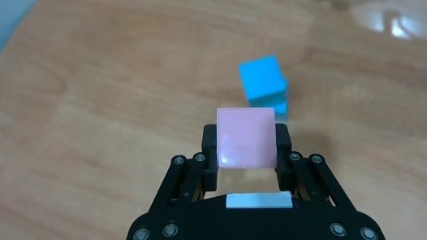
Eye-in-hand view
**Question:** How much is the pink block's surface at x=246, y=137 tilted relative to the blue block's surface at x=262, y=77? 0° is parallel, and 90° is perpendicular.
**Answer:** 11°.

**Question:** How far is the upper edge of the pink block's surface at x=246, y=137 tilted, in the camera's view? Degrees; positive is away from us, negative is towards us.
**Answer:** 6

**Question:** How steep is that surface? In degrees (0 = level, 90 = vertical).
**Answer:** 10°.

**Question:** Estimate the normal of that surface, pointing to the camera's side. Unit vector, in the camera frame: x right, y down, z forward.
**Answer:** [-0.06, -0.16, -0.99]

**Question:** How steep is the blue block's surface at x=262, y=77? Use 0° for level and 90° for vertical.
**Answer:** 1°.

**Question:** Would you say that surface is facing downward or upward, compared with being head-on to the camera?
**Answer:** Upward.

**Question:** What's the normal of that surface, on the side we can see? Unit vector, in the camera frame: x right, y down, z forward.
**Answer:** [-0.22, -0.24, -0.94]

